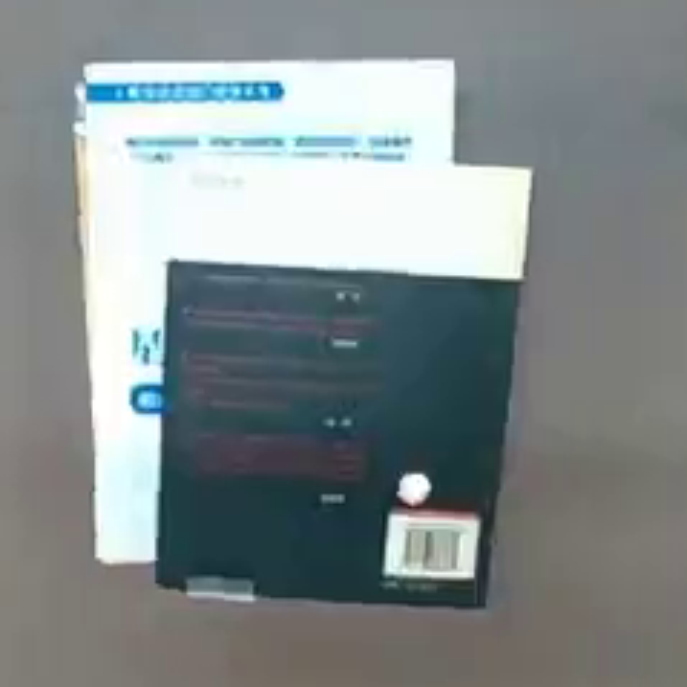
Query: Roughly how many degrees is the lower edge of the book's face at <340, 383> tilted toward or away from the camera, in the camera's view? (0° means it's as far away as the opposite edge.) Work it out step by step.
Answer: Normal (right, down, forward): [0.01, 0.11, -0.99]
Result: 8 deg away
